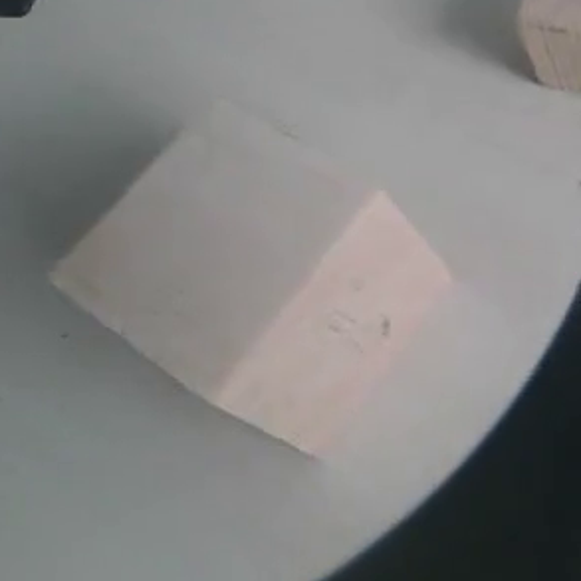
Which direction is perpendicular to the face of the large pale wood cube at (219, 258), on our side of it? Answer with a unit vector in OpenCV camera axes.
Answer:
x=-0.42, y=-0.38, z=-0.82
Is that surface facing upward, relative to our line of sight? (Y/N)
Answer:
Y
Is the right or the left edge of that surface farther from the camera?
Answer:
left
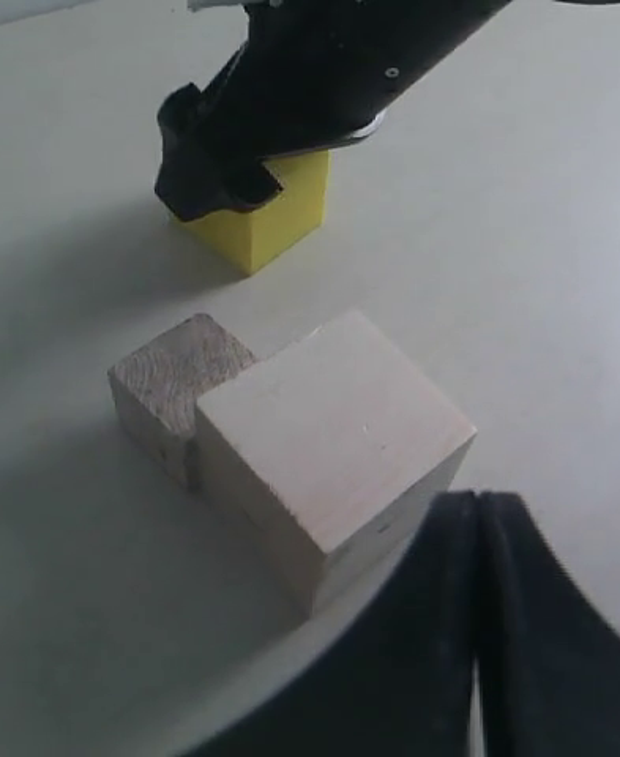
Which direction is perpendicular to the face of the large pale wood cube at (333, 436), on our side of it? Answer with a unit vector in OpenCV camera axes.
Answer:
x=0.09, y=-0.54, z=-0.84
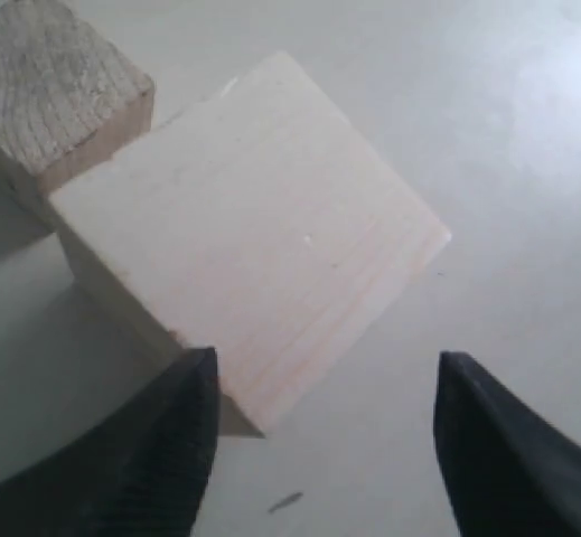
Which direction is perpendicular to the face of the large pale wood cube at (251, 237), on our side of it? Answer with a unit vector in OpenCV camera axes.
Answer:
x=0.26, y=-0.25, z=-0.93
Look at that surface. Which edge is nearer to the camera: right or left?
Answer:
left
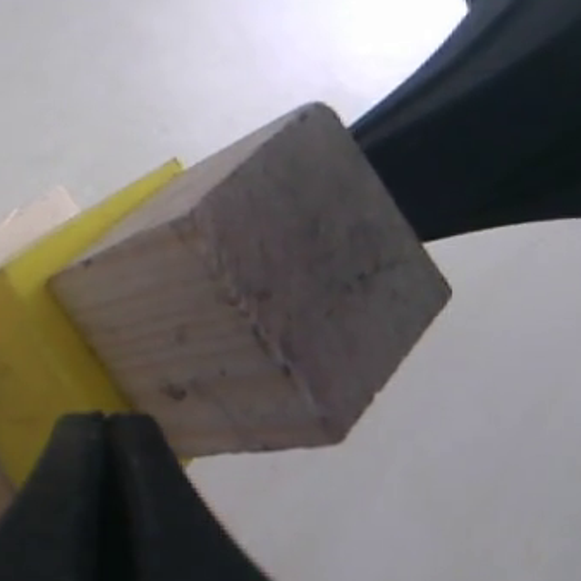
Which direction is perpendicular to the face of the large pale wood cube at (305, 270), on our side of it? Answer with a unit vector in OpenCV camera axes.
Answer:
x=0.66, y=-0.21, z=-0.72
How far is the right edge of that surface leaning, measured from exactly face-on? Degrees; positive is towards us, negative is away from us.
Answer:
-43
